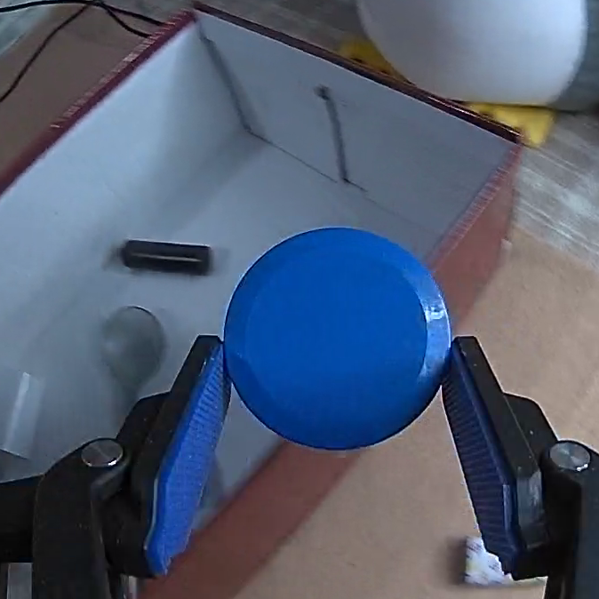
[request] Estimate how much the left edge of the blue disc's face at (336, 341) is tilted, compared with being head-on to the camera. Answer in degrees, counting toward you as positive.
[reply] -3
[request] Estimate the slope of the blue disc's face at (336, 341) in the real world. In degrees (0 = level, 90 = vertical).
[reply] 19°
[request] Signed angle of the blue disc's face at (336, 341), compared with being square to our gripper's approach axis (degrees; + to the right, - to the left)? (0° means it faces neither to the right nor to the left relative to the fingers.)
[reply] -4
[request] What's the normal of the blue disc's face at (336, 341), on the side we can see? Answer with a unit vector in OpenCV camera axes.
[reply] [-0.12, -0.10, -0.99]
